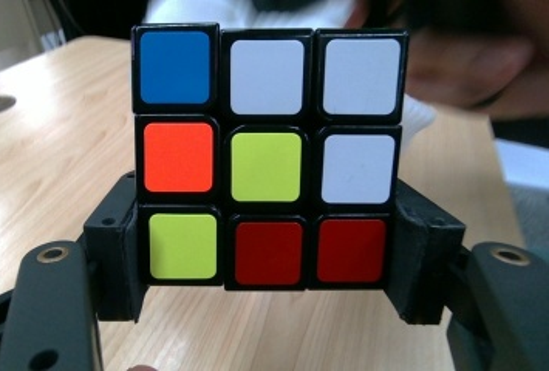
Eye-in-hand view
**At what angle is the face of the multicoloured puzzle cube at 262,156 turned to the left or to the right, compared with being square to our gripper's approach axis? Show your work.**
Normal (right, down, forward): (0.14, 0.20, -0.97)
Fingers: (-0.15, -0.30, 0.94)
Result: 1 deg left

